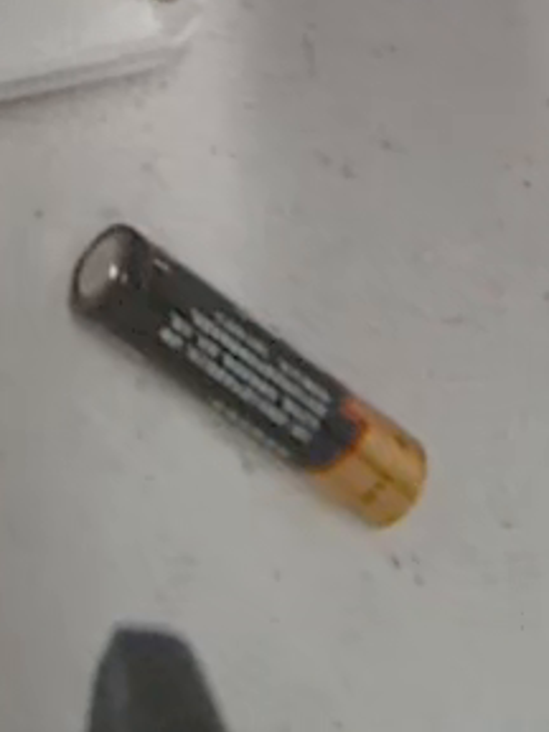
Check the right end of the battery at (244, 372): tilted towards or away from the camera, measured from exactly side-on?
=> Away
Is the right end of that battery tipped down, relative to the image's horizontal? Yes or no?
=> Yes
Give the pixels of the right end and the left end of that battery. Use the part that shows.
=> (418, 498) and (82, 254)
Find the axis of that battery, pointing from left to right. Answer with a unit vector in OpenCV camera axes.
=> x=0.71, y=0.46, z=0.53
